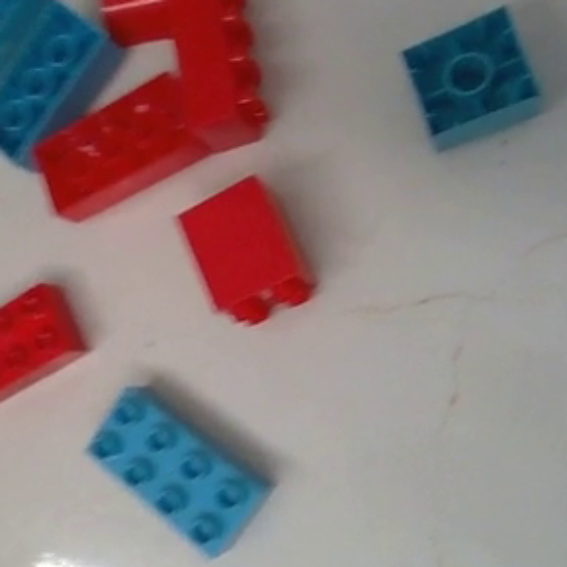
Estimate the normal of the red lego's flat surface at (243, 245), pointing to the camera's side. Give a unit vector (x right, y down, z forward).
x=-0.23, y=-0.11, z=-0.97
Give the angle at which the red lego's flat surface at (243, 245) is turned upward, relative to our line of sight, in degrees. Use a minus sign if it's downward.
9
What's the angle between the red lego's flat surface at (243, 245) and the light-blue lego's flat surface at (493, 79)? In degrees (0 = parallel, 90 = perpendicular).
3°.
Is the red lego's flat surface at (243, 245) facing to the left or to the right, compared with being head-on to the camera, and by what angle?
16° left.
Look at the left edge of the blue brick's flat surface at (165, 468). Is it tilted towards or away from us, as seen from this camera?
Away.
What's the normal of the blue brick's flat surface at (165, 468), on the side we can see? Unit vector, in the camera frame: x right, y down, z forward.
x=-0.22, y=-0.15, z=-0.96
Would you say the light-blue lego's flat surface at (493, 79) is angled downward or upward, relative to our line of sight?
Up.
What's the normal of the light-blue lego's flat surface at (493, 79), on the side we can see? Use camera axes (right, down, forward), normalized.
x=-0.28, y=-0.10, z=-0.96
